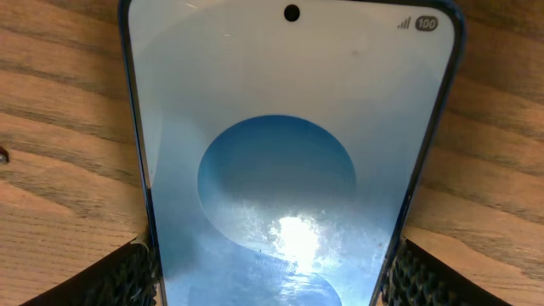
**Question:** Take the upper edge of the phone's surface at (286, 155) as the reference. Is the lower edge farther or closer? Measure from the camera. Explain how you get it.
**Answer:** Normal (right, down, forward): [-0.03, 0.42, -0.91]
Result: farther

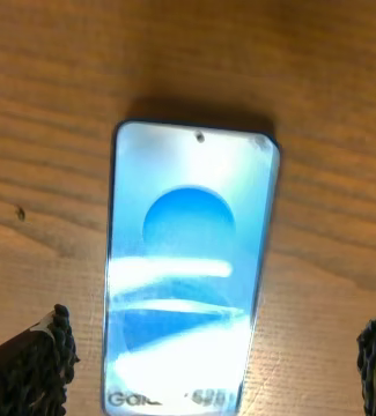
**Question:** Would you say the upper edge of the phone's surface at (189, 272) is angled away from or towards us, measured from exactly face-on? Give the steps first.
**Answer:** Normal (right, down, forward): [-0.03, 0.22, -0.97]
Result: towards us

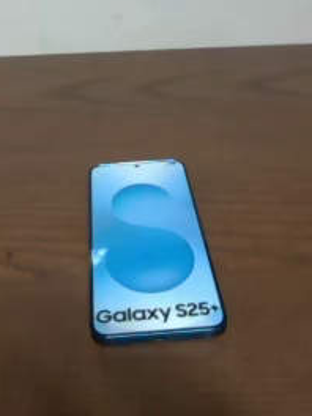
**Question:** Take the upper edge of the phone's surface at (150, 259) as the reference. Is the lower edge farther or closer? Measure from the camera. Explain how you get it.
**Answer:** Normal (right, down, forward): [0.00, -0.76, -0.65]
Result: closer

